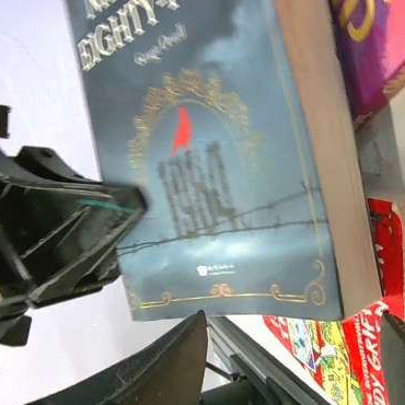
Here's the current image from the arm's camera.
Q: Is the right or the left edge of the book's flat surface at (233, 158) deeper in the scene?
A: Left.
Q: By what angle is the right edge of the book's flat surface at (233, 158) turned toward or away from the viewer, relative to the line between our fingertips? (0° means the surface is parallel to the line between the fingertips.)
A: 38 degrees toward.
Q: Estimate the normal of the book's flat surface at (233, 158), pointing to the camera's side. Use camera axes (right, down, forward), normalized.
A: x=-0.77, y=0.14, z=-0.63
